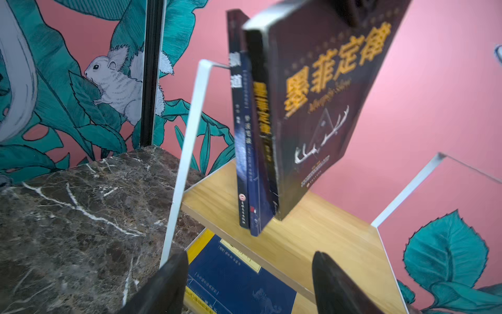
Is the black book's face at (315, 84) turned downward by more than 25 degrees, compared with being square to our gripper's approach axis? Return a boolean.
False
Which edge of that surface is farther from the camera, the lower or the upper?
The lower edge
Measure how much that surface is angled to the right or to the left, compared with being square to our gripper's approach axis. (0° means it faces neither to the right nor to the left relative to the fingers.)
To the right by 38 degrees
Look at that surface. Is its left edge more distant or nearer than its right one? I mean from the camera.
Nearer
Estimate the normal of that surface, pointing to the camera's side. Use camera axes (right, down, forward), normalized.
x=0.60, y=0.54, z=-0.60
